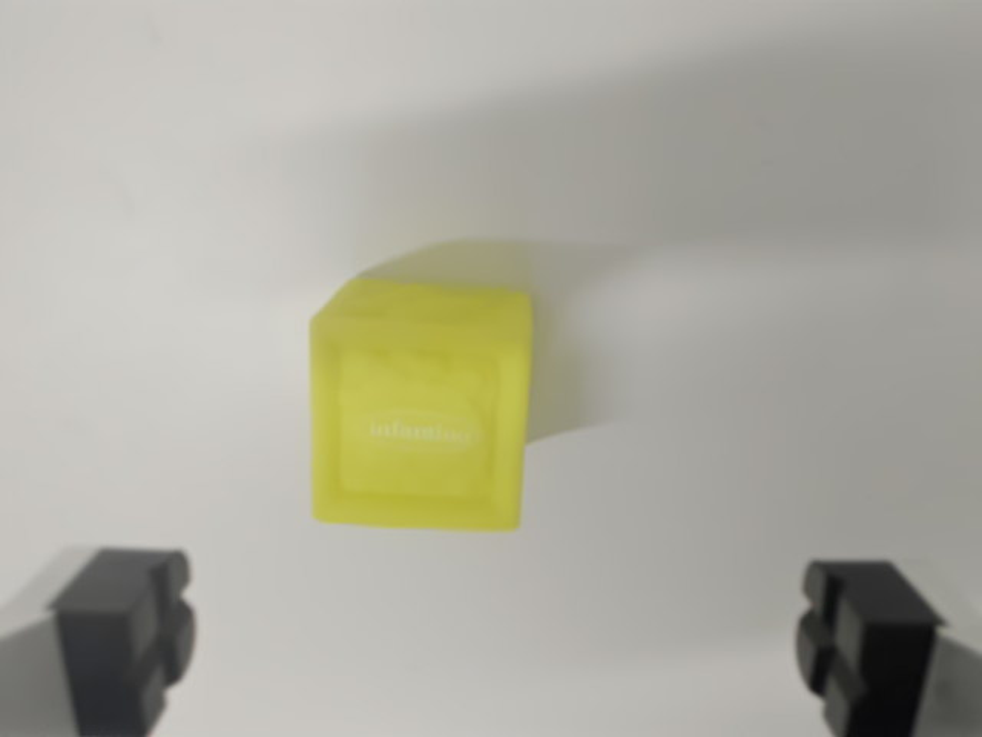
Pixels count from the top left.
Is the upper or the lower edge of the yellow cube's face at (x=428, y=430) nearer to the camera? The upper edge
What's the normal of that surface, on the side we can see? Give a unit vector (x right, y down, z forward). x=0.00, y=0.27, z=-0.96
